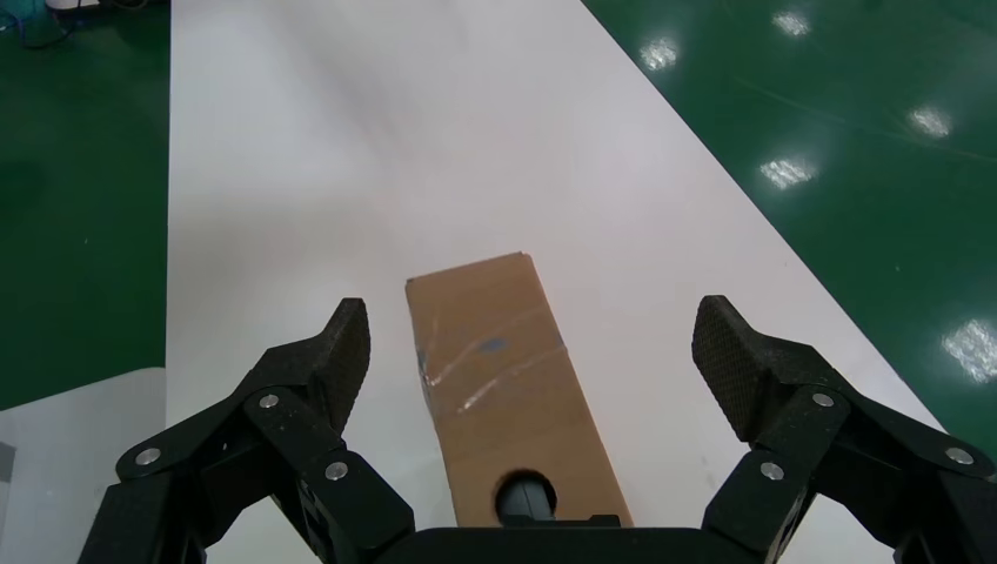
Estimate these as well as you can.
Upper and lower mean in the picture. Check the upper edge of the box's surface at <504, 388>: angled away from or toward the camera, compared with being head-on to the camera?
Away
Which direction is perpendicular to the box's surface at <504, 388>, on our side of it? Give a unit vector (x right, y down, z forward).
x=-0.04, y=-0.54, z=-0.84
